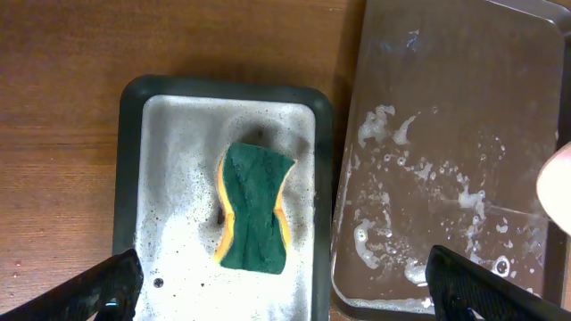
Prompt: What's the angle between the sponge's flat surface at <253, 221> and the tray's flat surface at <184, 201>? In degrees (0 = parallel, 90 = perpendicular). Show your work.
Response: Normal (right, down, forward): x=0.17, y=-0.07, z=-0.98
Other normal: x=0.17, y=-0.06, z=-0.98
Result: 1°.

